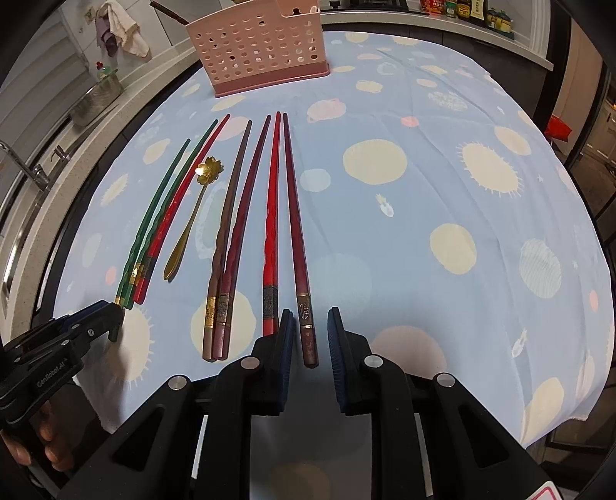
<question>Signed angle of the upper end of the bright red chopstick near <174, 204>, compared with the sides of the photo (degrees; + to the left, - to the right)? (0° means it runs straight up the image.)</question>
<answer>-26</answer>
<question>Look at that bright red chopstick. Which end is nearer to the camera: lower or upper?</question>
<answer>lower</answer>
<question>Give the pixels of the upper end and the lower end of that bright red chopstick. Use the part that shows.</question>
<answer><228, 114> and <137, 303></answer>
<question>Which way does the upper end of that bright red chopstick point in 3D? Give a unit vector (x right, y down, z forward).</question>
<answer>(0.13, -0.88, 0.45)</answer>
